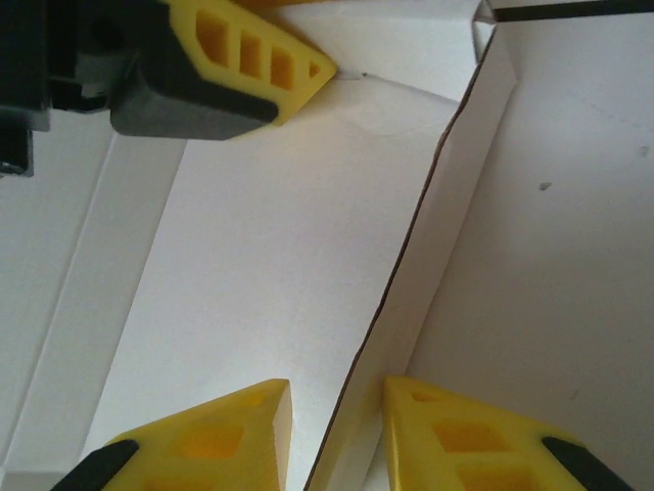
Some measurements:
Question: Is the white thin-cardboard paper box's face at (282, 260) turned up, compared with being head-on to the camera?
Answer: Yes.

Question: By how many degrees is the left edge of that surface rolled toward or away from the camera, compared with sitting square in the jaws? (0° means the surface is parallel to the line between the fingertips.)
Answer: 34° away.

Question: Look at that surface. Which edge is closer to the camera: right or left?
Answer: Right.

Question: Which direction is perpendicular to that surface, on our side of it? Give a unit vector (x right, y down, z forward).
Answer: x=-0.57, y=-0.17, z=-0.80

